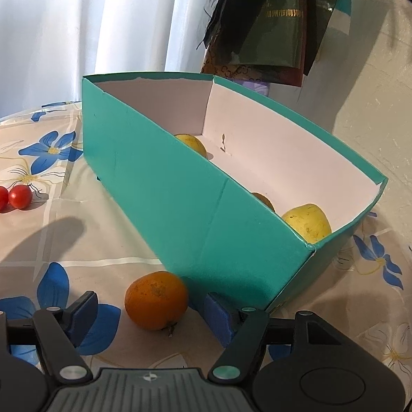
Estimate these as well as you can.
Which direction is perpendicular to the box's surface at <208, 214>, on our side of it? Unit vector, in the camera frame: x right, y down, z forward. (-0.74, 0.27, -0.62)
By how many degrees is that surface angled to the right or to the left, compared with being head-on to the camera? 50 deg to the left
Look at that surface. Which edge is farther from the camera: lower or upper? the lower edge
